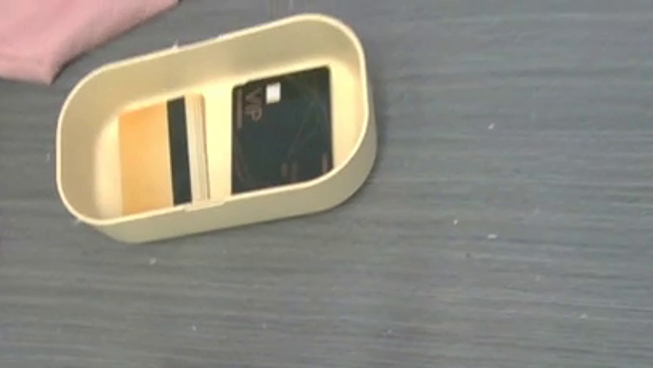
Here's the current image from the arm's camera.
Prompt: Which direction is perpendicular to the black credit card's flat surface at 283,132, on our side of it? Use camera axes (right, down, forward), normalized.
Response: (-0.23, -0.41, -0.88)

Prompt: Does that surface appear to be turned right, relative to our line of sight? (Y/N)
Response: N

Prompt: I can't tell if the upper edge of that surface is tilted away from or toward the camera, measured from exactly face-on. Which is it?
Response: Away

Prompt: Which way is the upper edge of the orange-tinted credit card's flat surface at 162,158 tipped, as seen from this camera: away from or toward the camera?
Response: Away

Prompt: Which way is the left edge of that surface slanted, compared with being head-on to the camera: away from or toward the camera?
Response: Away

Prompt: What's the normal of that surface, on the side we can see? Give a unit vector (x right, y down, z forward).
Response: (-0.23, -0.41, -0.88)

